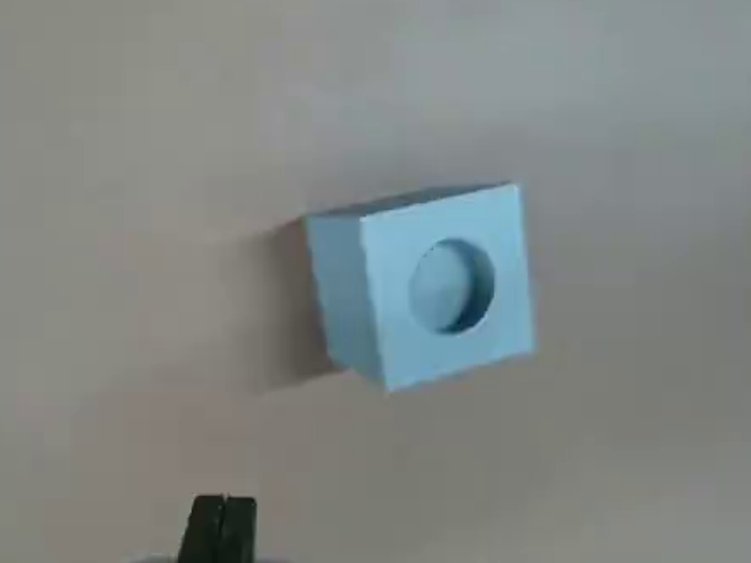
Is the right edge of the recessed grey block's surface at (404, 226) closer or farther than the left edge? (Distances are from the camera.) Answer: Farther
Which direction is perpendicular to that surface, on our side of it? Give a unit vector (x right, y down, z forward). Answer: (0.41, 0.12, -0.90)
